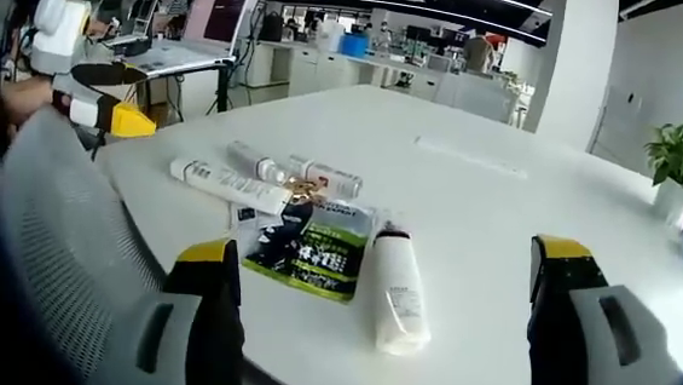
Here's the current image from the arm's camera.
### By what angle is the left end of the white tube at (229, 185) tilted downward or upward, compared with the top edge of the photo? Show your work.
Ends: left (171, 161); right (288, 205)
Result: 21 degrees up

